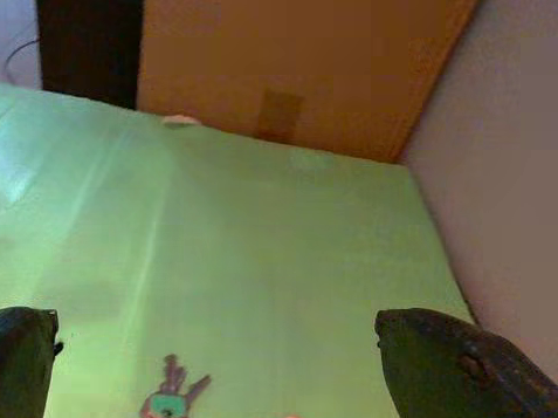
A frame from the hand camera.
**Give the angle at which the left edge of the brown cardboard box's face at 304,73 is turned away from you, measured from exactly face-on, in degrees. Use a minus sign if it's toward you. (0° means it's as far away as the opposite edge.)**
-7

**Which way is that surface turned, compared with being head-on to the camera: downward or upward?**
Down.

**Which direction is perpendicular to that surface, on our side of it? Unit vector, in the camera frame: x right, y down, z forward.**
(0.07, 0.56, -0.83)

